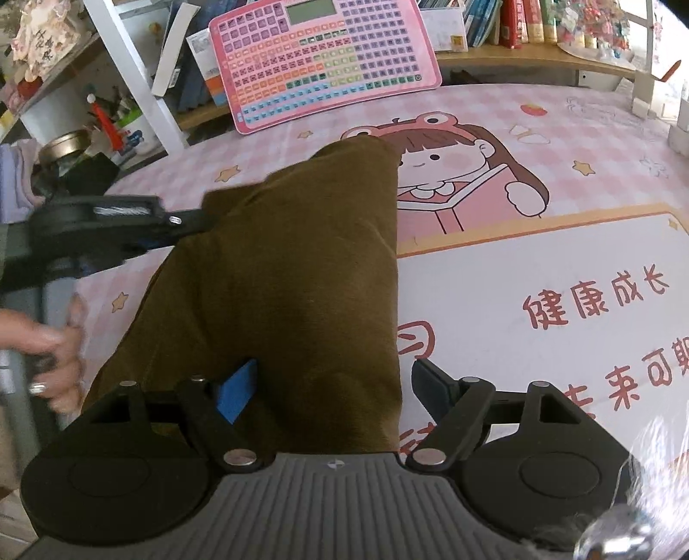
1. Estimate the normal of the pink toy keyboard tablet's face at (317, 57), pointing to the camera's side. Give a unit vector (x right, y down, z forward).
[-0.01, 0.41, -0.91]
